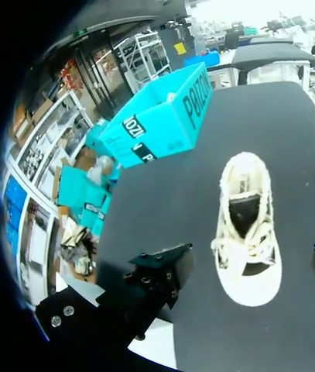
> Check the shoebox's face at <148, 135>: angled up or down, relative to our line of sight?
Down
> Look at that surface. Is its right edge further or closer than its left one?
Closer
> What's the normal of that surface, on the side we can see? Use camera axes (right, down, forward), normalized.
(-0.22, 0.83, -0.51)
